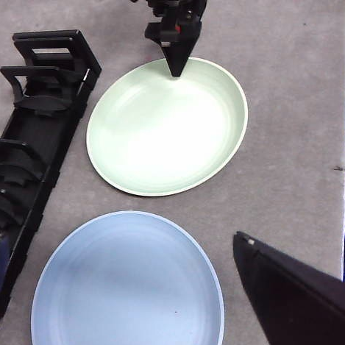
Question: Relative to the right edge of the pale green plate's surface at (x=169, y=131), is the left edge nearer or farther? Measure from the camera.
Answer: farther

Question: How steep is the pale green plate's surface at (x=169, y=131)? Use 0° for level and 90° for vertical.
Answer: 1 degree

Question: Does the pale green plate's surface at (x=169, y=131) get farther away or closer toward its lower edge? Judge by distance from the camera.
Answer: closer

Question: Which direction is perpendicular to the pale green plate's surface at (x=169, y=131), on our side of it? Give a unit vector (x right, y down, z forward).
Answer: (-0.21, -0.41, -0.89)

